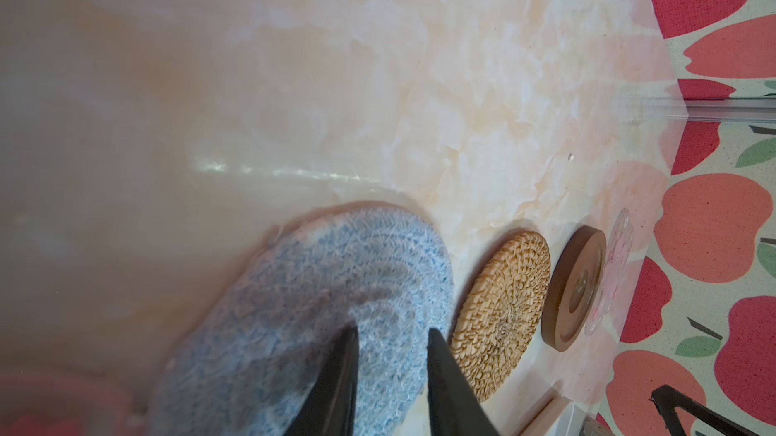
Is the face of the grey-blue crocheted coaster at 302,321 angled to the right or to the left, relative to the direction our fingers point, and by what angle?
right by 38 degrees
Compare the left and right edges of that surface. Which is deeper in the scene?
right
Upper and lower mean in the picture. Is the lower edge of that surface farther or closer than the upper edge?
farther
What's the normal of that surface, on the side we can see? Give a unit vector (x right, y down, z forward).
x=0.58, y=0.26, z=-0.77
